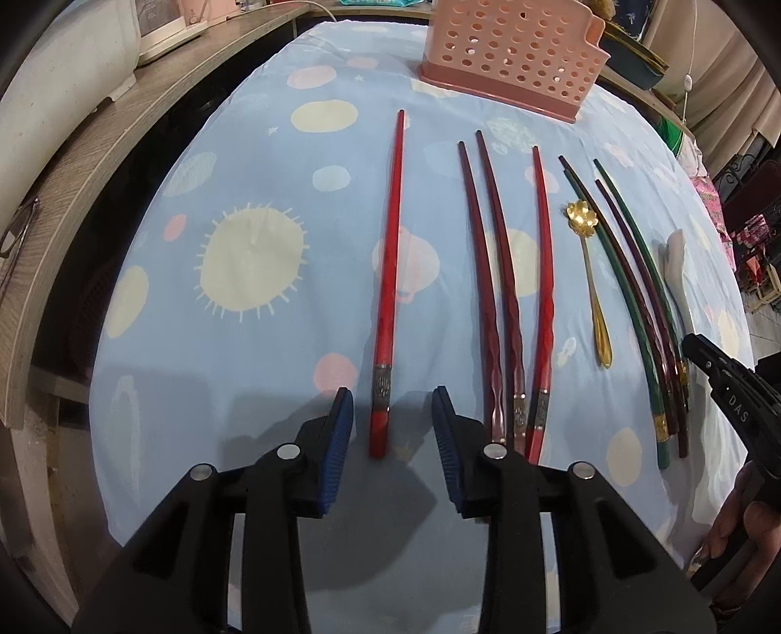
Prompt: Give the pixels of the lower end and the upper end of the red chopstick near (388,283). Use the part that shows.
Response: (376,458) and (401,110)

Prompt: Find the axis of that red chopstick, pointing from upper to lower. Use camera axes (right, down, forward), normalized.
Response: x=-0.06, y=0.93, z=-0.36

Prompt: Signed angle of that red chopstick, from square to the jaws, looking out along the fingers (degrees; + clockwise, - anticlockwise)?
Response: 4

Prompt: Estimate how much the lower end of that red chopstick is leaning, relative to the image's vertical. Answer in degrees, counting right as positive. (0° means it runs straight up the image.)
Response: -4

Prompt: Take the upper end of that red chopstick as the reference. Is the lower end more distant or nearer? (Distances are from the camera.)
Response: nearer

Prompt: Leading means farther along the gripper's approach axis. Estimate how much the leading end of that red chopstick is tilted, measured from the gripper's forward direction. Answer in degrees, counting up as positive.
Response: 53

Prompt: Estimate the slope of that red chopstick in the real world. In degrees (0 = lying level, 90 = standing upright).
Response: 0°

